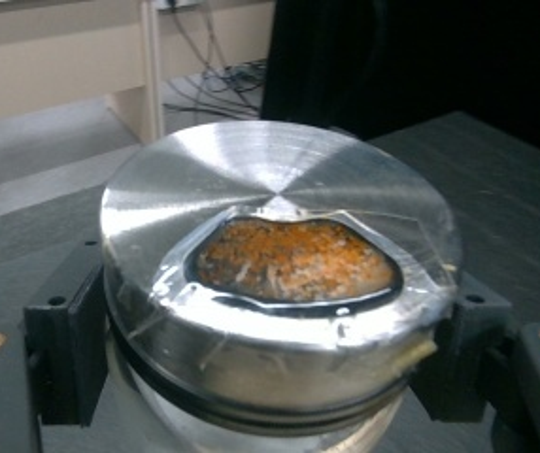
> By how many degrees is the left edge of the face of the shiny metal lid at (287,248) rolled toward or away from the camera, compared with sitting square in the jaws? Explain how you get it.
Normal (right, down, forward): (0.13, -0.73, -0.68)
Line between the fingertips: (0.99, 0.00, 0.14)
Result: Toward by 2°
